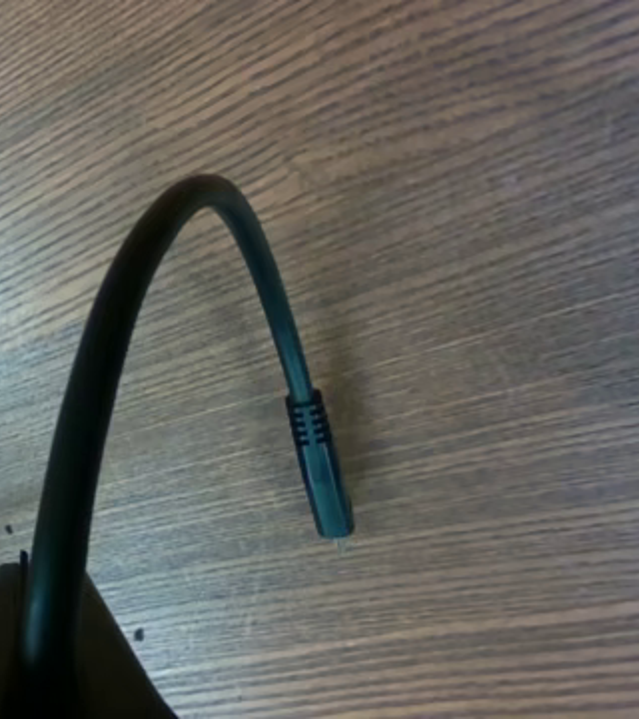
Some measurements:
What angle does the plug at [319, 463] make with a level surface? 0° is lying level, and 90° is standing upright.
3 degrees
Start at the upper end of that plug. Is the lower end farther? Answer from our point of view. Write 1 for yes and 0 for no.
1
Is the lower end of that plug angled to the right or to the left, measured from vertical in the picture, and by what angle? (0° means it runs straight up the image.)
12 degrees to the right
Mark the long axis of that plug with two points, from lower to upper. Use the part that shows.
[335, 538] and [304, 392]
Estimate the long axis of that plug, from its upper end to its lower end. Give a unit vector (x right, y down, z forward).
(0.17, 0.92, 0.34)
